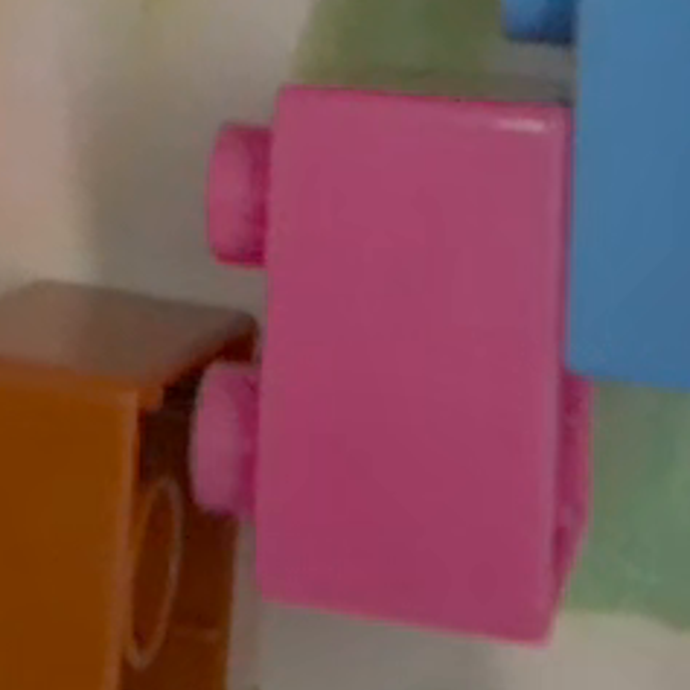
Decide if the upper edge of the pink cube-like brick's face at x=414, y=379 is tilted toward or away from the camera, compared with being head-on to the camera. Toward
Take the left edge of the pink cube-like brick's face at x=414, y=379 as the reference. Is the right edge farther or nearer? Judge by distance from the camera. Nearer
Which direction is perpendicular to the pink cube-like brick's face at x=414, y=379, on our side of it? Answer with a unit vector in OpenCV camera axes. [-0.18, 0.22, -0.96]
